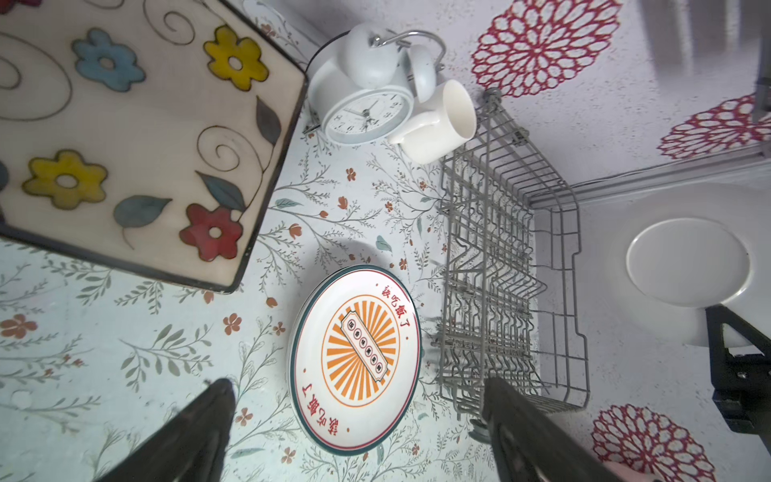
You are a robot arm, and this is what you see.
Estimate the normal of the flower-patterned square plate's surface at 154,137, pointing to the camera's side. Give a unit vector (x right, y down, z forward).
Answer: x=0.62, y=-0.14, z=-0.77
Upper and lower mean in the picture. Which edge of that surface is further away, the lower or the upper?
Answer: Upper
